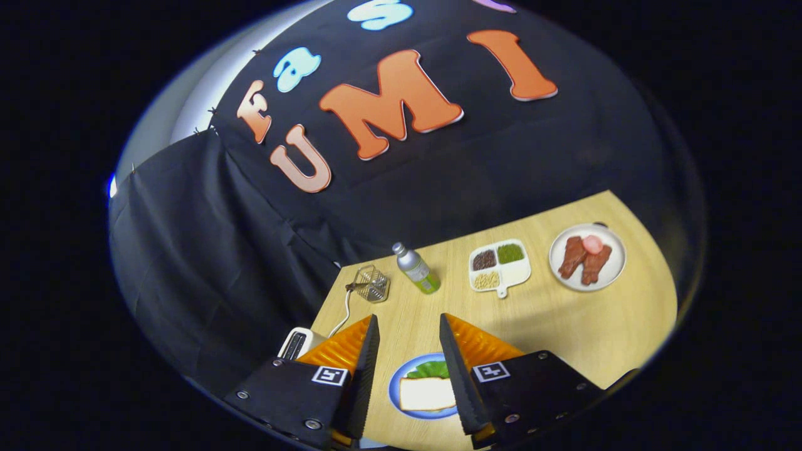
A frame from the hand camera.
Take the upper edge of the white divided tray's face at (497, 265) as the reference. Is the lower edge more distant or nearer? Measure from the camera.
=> Nearer.
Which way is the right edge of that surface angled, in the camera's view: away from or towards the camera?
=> Towards.
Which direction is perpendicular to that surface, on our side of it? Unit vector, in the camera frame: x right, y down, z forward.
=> [-0.49, -0.76, -0.42]
